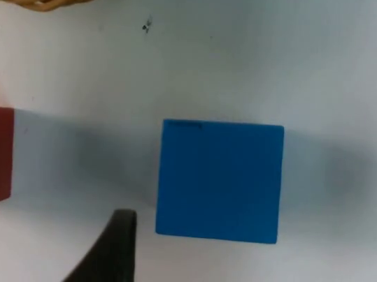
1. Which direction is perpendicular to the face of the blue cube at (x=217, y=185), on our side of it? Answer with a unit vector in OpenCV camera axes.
(-0.02, 0.01, -1.00)
